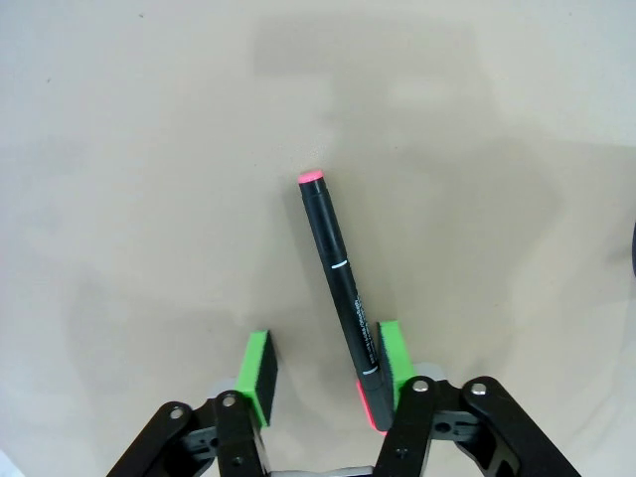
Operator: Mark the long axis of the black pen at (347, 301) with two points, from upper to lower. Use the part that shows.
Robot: (308, 172) and (385, 430)
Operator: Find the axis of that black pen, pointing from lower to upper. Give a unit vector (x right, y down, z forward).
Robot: x=-0.28, y=-0.91, z=-0.30
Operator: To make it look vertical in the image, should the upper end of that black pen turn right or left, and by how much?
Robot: Turn it 17 degrees right
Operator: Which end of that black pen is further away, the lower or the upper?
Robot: Lower
